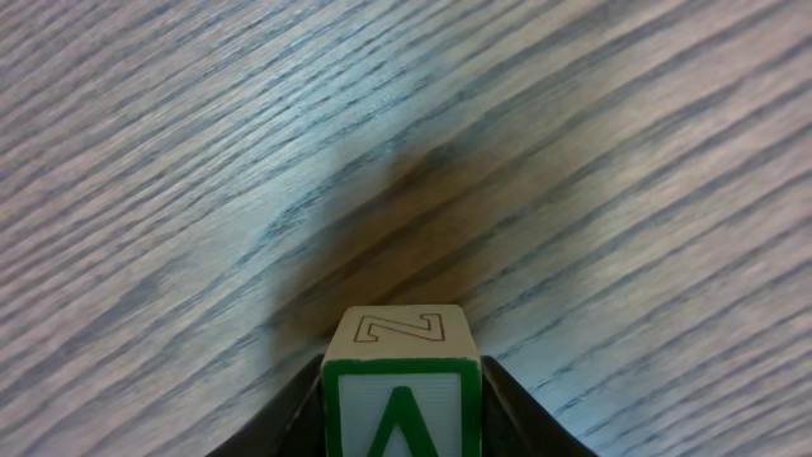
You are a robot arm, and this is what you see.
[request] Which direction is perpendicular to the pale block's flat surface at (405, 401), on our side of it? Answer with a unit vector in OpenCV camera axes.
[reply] [-0.02, 0.07, -1.00]
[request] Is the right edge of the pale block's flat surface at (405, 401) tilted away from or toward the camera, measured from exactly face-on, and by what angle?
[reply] 1° toward
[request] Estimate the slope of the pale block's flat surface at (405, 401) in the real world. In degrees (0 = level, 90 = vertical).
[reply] 4°
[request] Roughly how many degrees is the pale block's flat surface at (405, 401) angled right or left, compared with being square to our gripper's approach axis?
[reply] 1° left
